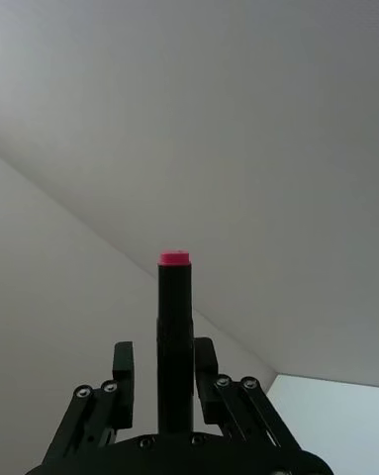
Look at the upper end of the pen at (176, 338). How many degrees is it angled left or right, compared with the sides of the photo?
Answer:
2 degrees left
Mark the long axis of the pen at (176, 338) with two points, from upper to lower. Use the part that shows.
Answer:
(173, 253) and (180, 434)
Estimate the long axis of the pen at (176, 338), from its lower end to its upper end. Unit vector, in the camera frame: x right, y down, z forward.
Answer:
(-0.04, -1.00, 0.06)
